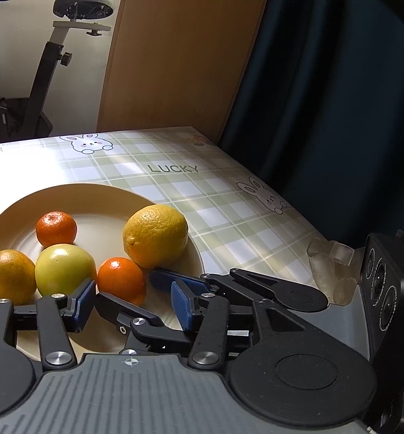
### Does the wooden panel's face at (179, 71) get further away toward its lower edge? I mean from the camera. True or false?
True.

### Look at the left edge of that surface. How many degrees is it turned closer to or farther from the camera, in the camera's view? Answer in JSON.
{"direction": "closer", "degrees": 9}

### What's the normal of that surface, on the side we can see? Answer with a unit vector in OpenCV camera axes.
x=0.19, y=0.67, z=-0.72

